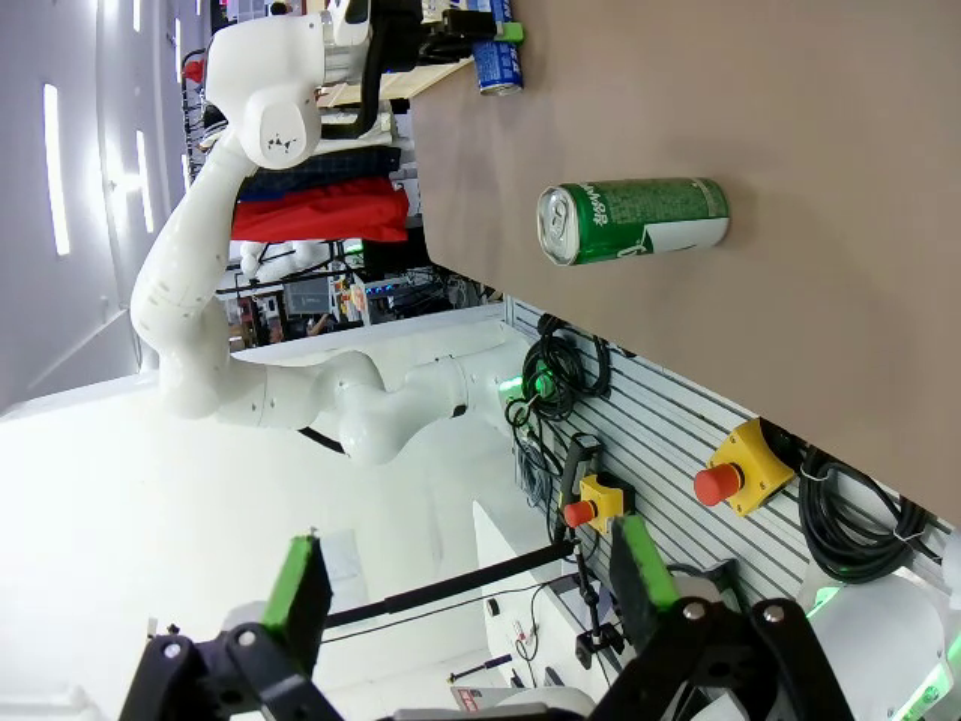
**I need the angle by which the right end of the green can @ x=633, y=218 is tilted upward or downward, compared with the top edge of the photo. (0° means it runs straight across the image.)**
5 degrees upward.

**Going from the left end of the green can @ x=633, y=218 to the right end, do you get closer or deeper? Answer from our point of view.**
Deeper.

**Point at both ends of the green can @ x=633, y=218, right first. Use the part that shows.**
x=728, y=211 and x=538, y=228

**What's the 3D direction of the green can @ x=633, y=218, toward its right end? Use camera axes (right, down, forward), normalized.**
[0.95, -0.19, 0.24]

